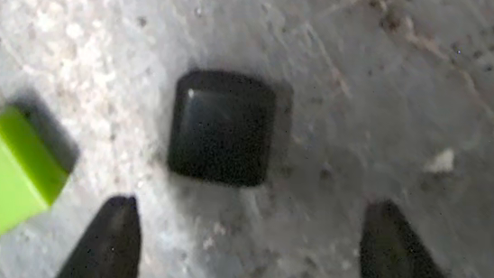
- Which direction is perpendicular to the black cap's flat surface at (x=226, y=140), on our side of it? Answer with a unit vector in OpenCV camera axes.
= [-0.09, 0.45, -0.89]
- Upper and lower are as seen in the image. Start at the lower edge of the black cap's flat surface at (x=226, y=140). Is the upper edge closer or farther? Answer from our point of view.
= Closer.
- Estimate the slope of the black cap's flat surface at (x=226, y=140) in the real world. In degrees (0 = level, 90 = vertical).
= 3 degrees.
